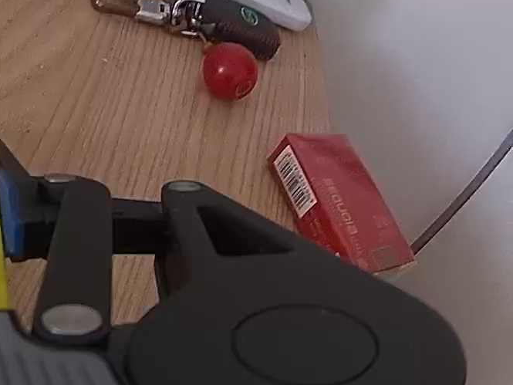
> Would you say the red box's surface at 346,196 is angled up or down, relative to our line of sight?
up
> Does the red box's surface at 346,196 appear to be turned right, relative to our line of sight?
yes
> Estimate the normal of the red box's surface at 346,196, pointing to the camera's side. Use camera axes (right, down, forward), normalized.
(0.55, -0.61, -0.57)
